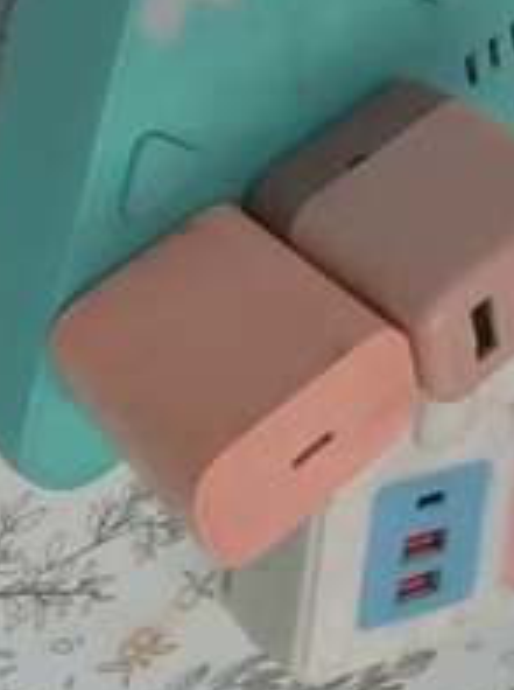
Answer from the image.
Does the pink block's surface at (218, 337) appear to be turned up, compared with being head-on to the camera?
yes

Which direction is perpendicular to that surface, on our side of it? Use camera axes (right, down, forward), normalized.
[-0.21, -0.54, -0.81]

